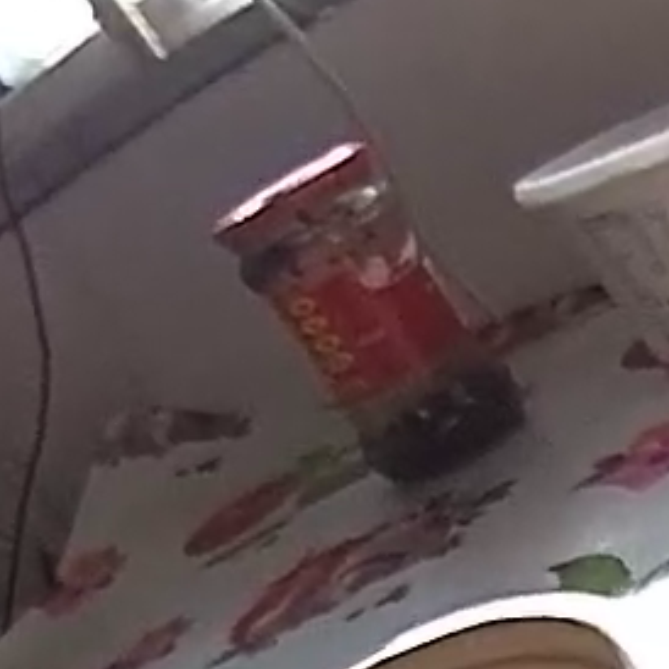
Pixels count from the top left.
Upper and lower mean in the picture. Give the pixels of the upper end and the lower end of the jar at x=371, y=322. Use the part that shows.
x=278, y=179 and x=464, y=467

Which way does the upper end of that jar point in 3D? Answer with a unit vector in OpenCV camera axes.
x=-0.53, y=-0.84, z=-0.14

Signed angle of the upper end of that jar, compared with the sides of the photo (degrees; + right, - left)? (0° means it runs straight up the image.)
-33

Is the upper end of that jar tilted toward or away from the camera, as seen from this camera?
toward

